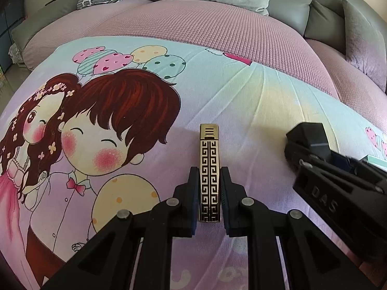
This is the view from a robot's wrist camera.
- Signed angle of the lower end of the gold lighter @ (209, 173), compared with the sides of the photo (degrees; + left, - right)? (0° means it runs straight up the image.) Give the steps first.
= Ends: lower (208, 222); upper (209, 123)
Result: 0
